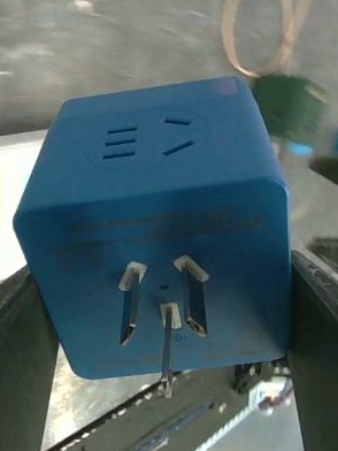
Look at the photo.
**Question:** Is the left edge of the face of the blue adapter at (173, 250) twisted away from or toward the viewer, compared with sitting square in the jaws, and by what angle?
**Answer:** Toward by 1°.

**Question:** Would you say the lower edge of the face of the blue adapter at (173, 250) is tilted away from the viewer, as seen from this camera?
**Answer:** Yes.

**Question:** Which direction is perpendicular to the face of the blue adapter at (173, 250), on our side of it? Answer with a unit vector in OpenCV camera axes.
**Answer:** x=0.01, y=0.56, z=-0.83

